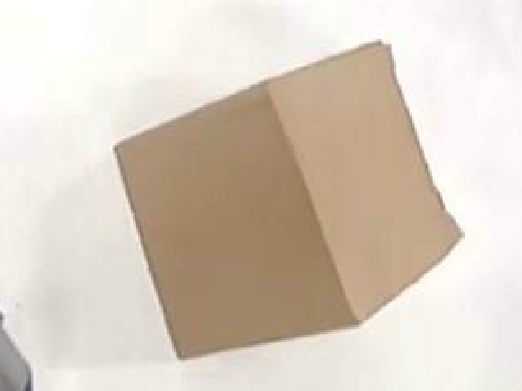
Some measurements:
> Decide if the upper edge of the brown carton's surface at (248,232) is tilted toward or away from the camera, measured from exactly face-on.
Toward.
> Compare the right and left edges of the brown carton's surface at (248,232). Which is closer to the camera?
Right.
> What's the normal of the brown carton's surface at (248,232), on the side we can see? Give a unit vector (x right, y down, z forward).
[-0.55, 0.32, -0.77]
